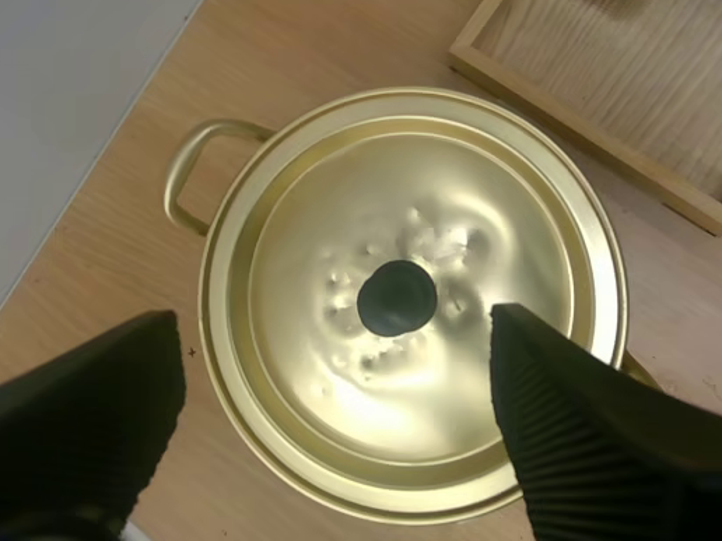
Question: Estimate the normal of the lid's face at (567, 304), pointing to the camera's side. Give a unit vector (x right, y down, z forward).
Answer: x=-0.22, y=0.04, z=-0.97

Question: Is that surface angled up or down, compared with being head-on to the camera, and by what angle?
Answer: Down by 5°.

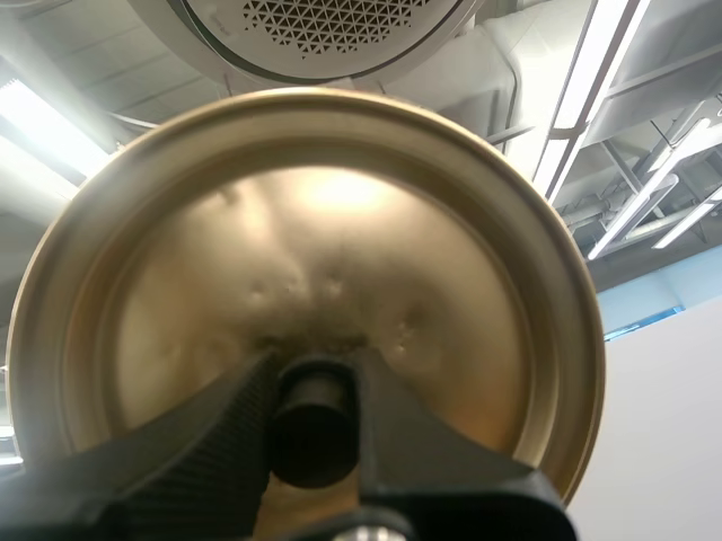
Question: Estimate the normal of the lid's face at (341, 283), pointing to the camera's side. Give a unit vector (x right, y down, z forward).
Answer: x=0.00, y=0.13, z=-0.99

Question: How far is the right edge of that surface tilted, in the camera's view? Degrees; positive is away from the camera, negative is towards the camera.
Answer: -2

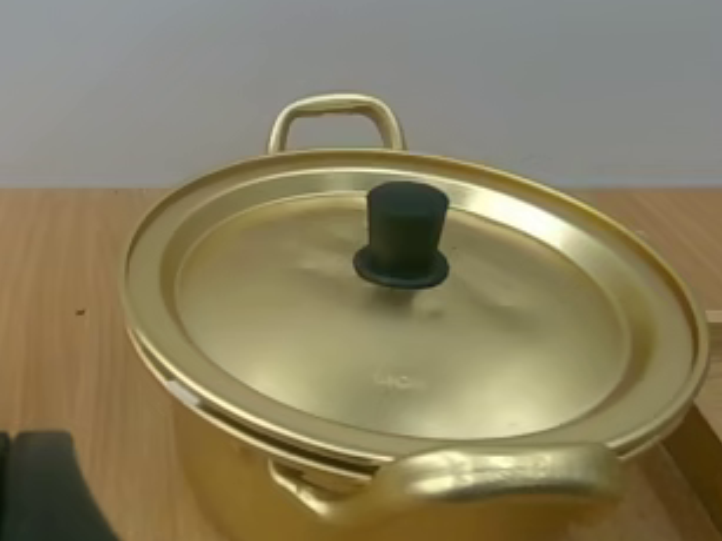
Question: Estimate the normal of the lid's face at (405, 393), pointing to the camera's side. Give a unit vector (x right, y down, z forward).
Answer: x=0.12, y=-0.84, z=-0.53

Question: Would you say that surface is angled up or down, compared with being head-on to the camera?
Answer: Up.

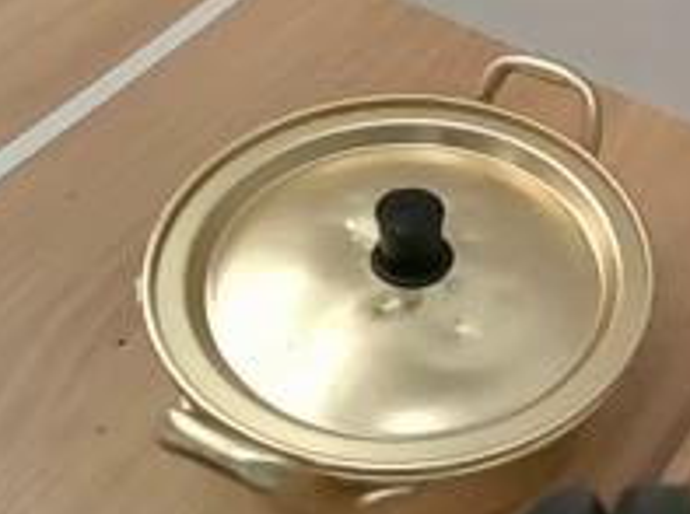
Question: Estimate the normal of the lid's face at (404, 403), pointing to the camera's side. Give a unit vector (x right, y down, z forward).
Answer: x=-0.05, y=-0.68, z=-0.73

